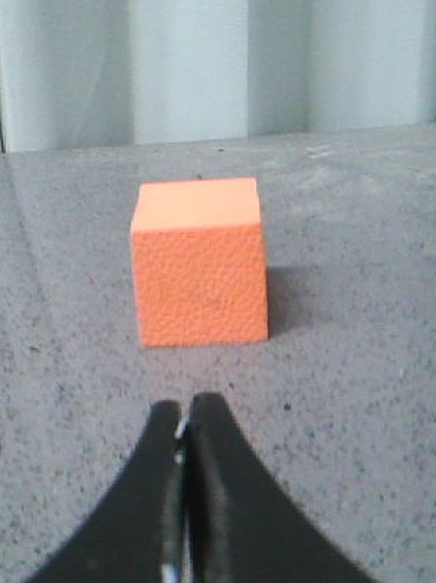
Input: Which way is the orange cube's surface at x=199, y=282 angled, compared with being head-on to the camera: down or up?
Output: Down.
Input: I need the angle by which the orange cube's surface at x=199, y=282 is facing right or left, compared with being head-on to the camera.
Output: Right by 1 degree.
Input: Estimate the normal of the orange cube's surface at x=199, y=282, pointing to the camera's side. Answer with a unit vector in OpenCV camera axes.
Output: [0.04, 0.47, -0.88]
